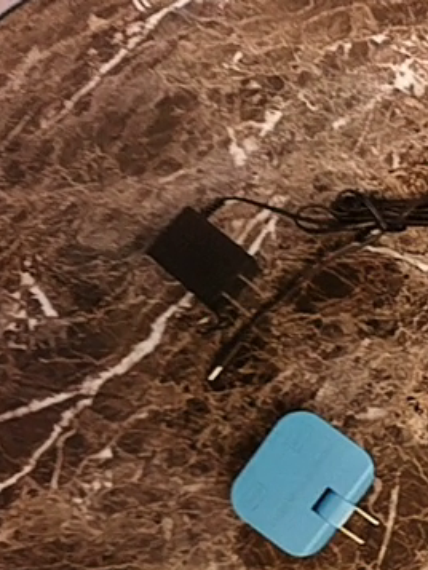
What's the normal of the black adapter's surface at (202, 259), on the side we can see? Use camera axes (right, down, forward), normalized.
[-0.22, -0.24, -0.94]

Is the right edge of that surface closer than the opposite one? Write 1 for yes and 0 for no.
1

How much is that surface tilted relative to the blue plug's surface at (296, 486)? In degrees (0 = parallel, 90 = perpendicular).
1°

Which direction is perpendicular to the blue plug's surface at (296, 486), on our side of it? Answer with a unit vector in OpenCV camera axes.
[-0.20, -0.23, -0.95]

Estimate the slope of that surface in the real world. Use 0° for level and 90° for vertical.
1°

